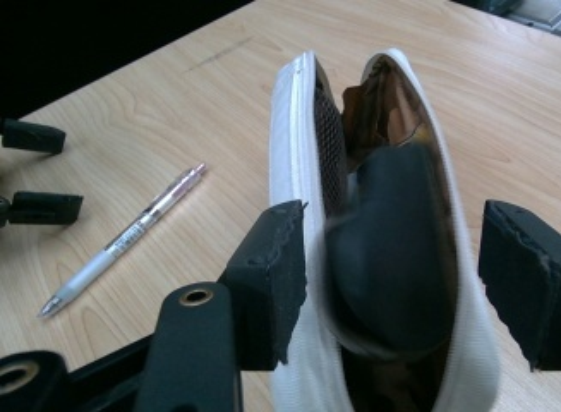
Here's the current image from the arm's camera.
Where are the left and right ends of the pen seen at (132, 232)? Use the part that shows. (41, 318) and (205, 164)
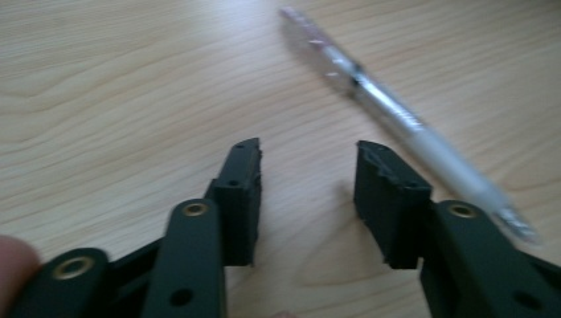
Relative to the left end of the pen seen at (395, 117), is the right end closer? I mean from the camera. Yep
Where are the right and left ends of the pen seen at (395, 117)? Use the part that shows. (536, 246) and (280, 11)
